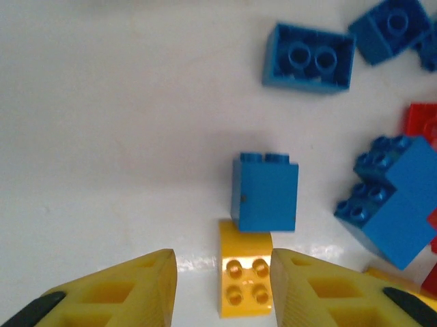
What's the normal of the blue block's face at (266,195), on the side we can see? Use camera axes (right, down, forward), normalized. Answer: (0.09, 0.06, -0.99)
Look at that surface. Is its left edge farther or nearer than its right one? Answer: Nearer.
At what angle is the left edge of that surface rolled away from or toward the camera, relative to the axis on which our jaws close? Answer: Toward by 6°.
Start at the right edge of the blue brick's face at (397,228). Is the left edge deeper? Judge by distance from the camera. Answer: No.
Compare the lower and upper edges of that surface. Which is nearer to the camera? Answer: Upper.
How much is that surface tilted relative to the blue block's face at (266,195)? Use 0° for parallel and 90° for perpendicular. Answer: 1°.
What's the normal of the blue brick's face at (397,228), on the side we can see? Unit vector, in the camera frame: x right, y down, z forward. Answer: (0.10, 0.08, -0.99)
